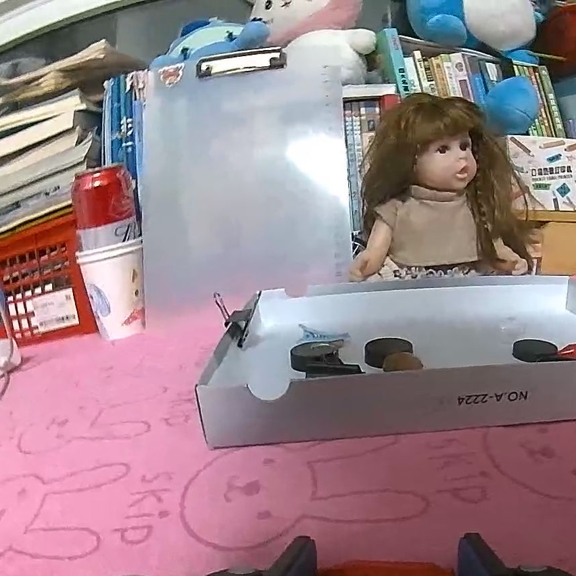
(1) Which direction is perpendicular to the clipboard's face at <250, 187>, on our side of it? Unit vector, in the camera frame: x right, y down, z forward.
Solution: (-0.10, -0.10, -0.99)
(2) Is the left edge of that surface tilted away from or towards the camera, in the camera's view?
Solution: Away.
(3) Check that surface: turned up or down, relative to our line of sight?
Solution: Up.
